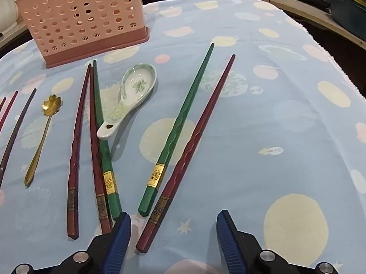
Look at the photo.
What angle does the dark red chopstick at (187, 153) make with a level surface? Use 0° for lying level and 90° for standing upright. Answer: 1°
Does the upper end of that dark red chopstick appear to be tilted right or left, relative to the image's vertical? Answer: right
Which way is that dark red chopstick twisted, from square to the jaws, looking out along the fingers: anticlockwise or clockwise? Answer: clockwise
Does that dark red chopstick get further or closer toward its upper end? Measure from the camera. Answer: further
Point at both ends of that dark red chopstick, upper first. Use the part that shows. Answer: (234, 54) and (139, 252)
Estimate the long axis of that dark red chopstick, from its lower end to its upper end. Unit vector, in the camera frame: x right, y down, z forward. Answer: [0.38, -0.73, 0.57]
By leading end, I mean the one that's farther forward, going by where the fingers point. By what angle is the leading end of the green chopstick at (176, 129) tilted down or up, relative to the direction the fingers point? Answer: up by 46°
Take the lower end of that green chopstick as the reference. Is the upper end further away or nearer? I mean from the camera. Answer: further away
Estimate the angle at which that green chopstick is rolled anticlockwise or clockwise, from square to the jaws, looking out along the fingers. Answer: clockwise by 24°
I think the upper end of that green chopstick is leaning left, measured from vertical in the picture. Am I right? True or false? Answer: false
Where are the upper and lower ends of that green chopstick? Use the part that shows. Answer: (213, 43) and (141, 216)
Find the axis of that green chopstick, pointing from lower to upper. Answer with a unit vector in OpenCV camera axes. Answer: [0.29, -0.75, 0.59]
